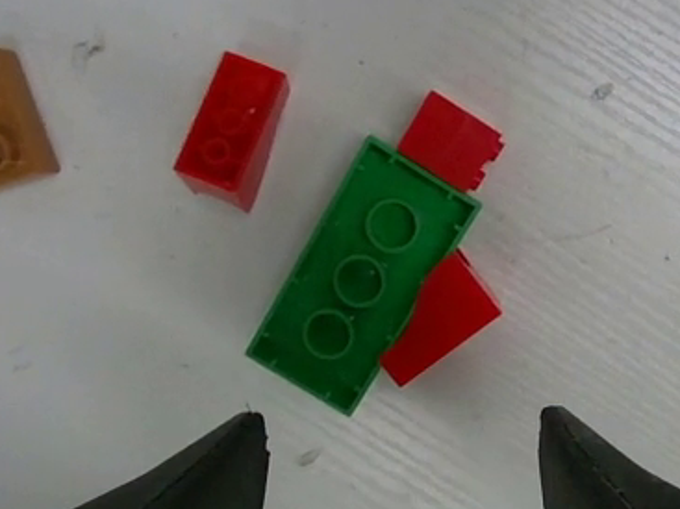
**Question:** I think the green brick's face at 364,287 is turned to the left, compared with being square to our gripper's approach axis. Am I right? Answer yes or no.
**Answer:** Yes

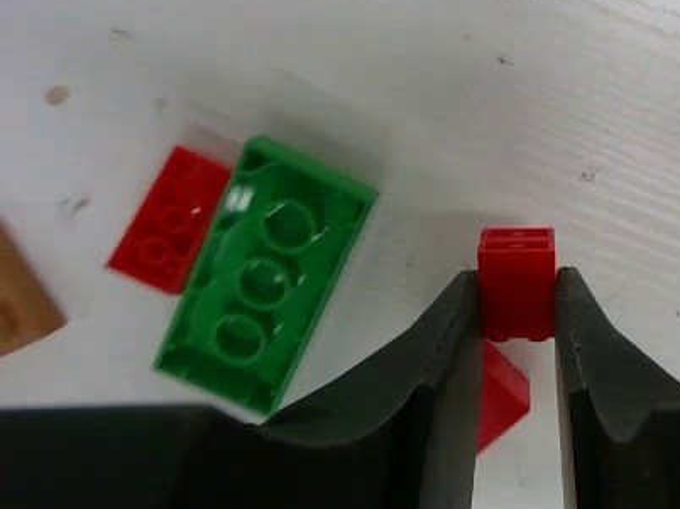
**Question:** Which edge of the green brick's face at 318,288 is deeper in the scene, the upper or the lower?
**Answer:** Lower

